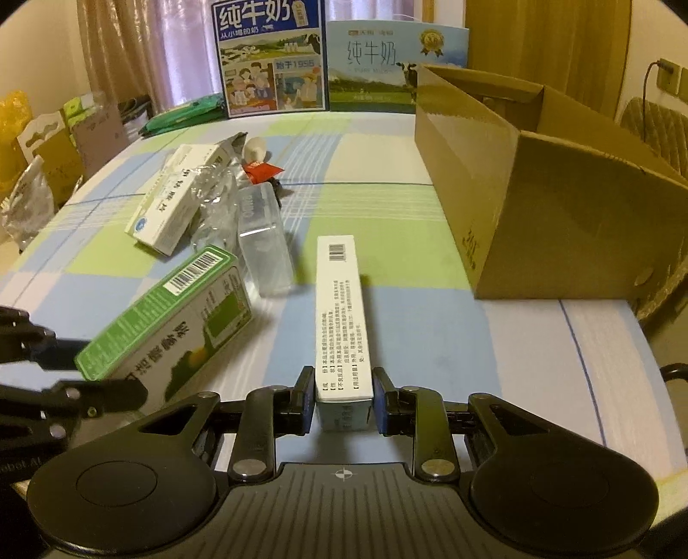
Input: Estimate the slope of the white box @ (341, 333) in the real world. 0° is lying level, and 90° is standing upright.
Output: 1°
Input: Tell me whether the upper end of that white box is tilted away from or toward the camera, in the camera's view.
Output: away from the camera
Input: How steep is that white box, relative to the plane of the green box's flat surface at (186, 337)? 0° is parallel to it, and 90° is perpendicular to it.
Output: 34°
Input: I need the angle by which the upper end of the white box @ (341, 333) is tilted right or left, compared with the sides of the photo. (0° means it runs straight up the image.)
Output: left by 3°
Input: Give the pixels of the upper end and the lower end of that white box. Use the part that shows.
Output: (336, 235) and (347, 430)
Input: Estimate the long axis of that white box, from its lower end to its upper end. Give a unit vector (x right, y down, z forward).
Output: [-0.05, -0.68, 0.73]
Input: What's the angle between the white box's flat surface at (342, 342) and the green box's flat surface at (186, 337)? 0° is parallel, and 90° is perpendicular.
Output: 87°
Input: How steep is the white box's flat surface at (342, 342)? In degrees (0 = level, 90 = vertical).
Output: 2°
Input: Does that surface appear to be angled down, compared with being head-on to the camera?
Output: no
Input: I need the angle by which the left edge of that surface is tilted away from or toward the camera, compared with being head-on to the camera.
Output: away from the camera by 3°
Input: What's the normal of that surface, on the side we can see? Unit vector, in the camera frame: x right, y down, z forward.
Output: [-0.04, -0.73, -0.68]
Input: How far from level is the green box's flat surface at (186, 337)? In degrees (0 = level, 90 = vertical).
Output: 86°
